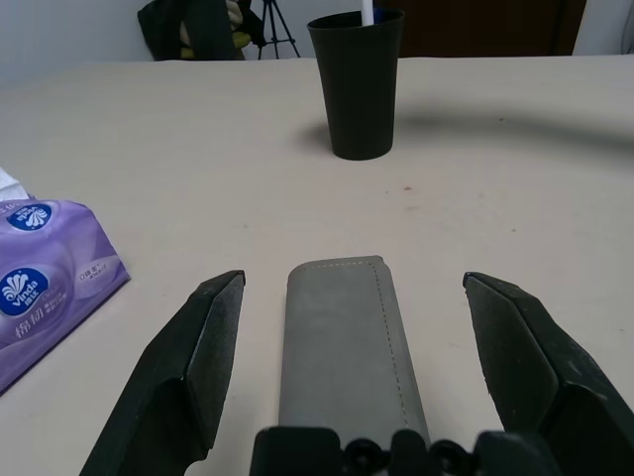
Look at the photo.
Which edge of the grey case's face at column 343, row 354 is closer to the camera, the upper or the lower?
Lower
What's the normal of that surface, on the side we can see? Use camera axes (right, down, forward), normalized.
[-0.12, -0.78, -0.61]
